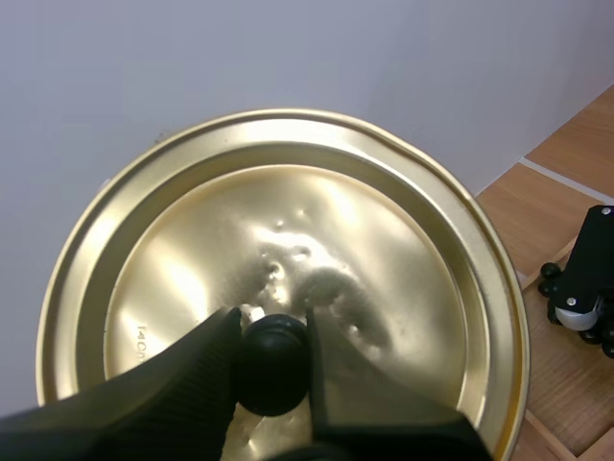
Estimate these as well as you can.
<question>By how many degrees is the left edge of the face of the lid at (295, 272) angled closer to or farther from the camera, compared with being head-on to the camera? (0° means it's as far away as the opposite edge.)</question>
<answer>5° farther.</answer>
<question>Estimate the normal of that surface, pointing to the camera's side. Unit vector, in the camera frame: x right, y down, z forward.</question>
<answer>[-0.06, -0.09, -0.99]</answer>
